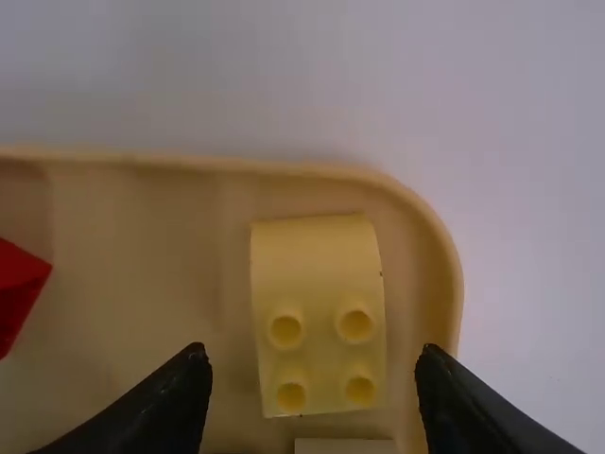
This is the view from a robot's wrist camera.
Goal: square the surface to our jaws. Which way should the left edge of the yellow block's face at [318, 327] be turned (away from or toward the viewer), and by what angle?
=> Turn it 1 degree away from the viewer.
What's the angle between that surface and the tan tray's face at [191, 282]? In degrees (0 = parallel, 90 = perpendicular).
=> 10 degrees.
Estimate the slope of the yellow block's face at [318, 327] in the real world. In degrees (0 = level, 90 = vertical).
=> 9 degrees.
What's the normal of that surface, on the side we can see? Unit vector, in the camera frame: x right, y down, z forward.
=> (-0.02, -0.06, -1.00)
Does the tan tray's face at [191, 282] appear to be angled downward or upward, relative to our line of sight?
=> Down.
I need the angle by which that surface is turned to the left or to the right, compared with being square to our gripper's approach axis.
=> 0 degrees.
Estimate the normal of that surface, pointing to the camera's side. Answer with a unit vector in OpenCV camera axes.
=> (-0.03, 0.11, -0.99)
